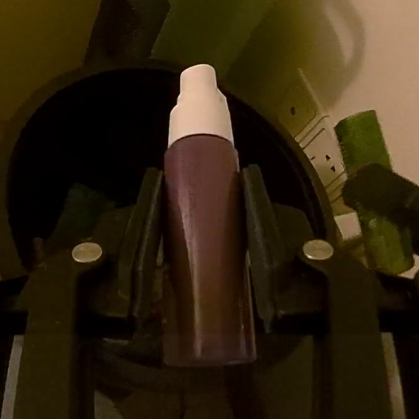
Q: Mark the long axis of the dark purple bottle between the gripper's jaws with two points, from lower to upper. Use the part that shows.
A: <208, 365> and <200, 65>
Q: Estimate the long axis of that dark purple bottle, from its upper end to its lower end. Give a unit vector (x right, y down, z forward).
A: [0.03, 0.92, -0.38]
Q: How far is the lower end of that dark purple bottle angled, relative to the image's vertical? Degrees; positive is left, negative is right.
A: -2
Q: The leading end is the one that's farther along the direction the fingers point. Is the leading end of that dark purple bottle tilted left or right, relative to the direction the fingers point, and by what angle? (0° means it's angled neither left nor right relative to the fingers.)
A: 1 degree left
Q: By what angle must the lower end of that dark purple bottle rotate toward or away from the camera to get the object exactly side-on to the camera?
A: turn it 25 degrees away from the camera
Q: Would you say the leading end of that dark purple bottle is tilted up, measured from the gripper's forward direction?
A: yes
